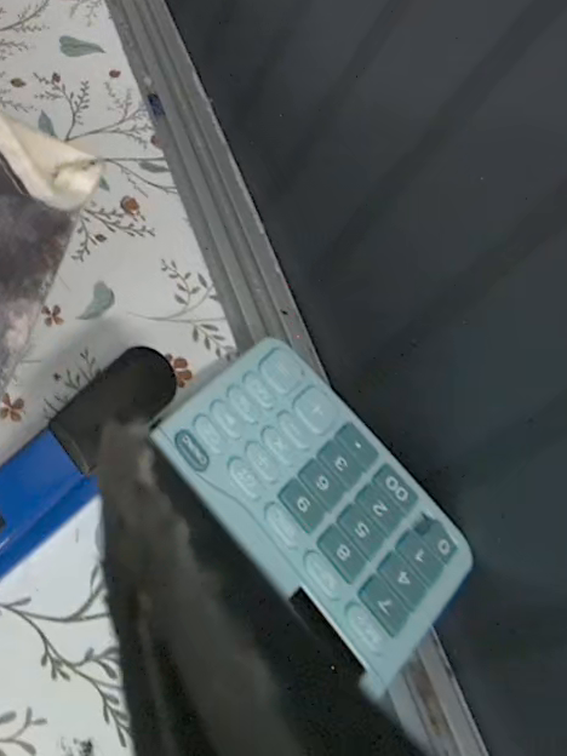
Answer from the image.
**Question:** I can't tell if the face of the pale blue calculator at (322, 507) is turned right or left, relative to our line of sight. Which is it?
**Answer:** Right.

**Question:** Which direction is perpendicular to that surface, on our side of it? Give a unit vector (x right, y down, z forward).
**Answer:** [0.49, -0.47, -0.74]

